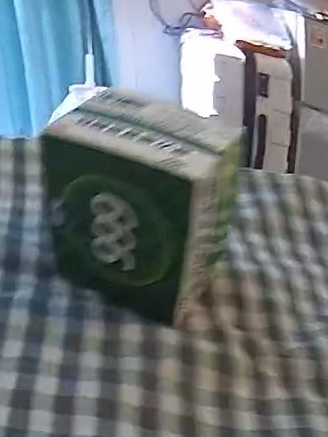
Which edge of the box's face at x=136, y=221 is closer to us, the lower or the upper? Upper
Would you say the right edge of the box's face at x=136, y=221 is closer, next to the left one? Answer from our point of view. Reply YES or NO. YES
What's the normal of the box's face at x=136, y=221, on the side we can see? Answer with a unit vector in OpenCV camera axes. x=-0.41, y=0.45, z=-0.79
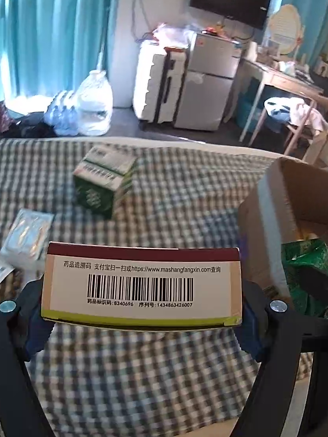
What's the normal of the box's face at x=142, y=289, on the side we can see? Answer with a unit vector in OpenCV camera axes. x=0.10, y=-0.39, z=-0.92
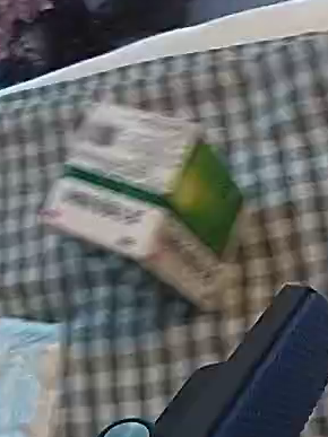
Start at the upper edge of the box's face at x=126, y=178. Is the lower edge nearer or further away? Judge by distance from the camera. Nearer
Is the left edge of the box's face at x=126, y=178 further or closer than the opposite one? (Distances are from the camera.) Further
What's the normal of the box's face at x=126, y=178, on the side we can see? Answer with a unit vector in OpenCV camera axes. x=-0.43, y=-0.39, z=-0.81
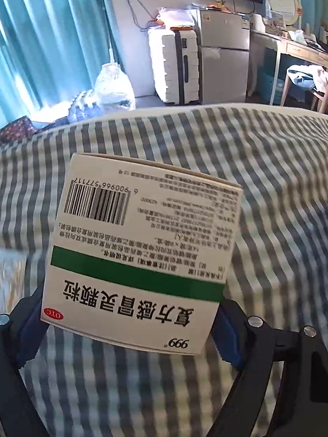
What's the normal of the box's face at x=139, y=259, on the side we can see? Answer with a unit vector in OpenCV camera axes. x=0.09, y=-0.08, z=-0.99
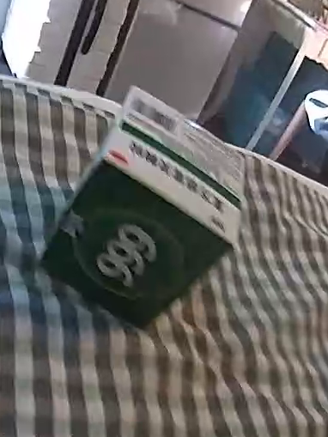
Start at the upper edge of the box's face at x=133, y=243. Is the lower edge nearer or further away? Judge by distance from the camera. Further away
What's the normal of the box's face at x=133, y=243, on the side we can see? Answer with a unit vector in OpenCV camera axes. x=-0.21, y=0.61, z=-0.77
